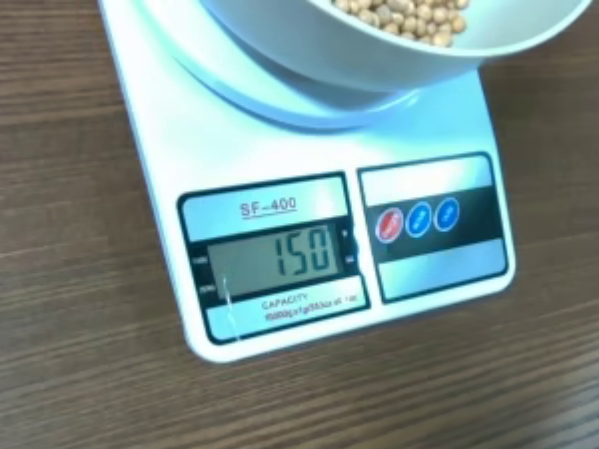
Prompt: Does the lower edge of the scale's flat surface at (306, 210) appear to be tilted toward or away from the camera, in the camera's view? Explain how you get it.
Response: Normal (right, down, forward): [0.35, -0.16, -0.92]
Result: Toward

